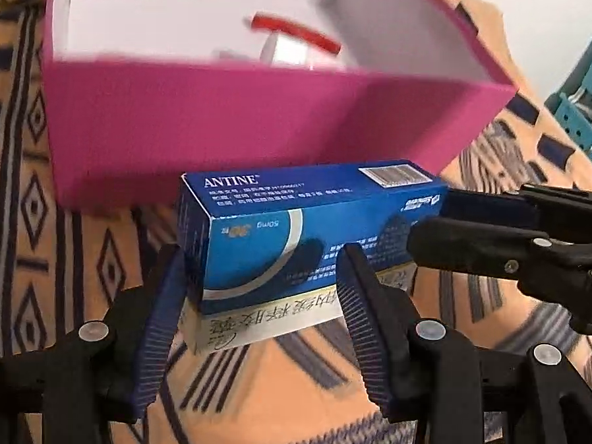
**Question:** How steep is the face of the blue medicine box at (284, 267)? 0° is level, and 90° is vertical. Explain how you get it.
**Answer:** Normal (right, down, forward): (0.48, 0.52, -0.71)
Up: (0.35, -0.52, -0.78)
Result: 63°

